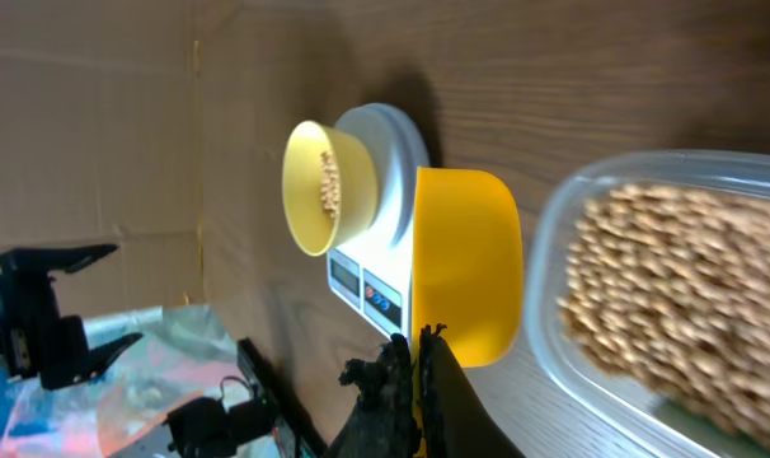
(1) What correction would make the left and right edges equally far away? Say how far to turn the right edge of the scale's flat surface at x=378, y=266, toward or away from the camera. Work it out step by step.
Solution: Normal (right, down, forward): [-0.82, 0.21, -0.54]
Result: turn it 59 degrees away from the camera
